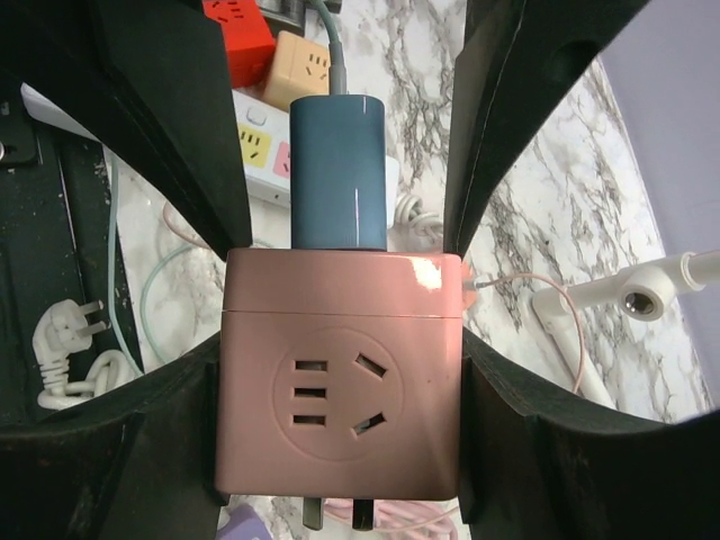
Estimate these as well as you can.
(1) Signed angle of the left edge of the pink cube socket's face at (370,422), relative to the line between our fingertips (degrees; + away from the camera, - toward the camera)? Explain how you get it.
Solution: Normal (right, down, forward): x=-0.02, y=-0.12, z=-0.99
Line between the fingertips: x=1.00, y=-0.01, z=-0.01
Result: 1
